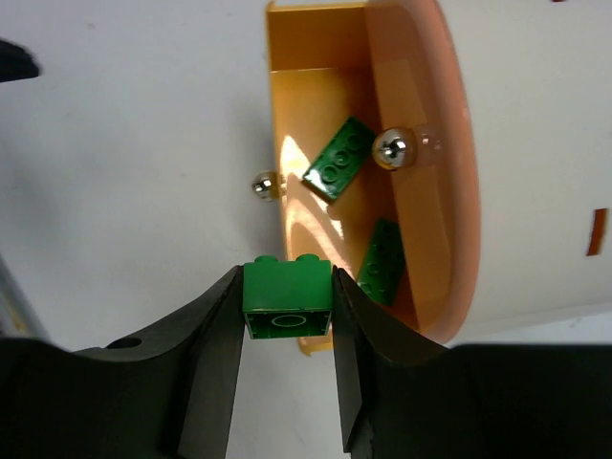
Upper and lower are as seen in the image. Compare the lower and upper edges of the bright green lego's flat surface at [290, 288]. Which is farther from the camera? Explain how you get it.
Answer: Normal (right, down, forward): [0.00, -0.48, -0.88]
Result: Upper.
